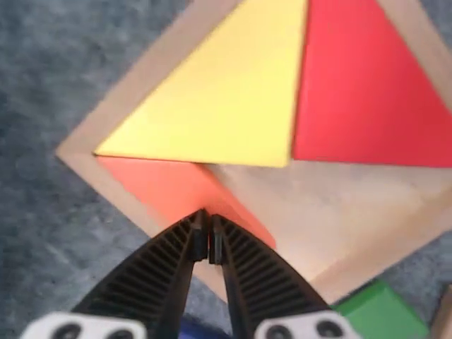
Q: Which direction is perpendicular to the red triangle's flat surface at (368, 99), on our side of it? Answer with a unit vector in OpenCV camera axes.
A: x=0.00, y=0.33, z=-0.94
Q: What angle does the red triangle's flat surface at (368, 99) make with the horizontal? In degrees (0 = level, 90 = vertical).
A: 3 deg.
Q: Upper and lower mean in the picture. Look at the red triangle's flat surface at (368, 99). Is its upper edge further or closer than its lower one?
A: Closer.
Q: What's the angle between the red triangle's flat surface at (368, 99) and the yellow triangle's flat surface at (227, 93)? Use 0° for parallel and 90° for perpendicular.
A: 2 deg.
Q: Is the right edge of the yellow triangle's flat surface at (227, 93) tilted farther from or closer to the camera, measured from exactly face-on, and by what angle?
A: 1 deg closer to the camera.
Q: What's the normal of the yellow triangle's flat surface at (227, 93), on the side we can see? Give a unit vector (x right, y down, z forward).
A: x=-0.02, y=0.33, z=-0.94
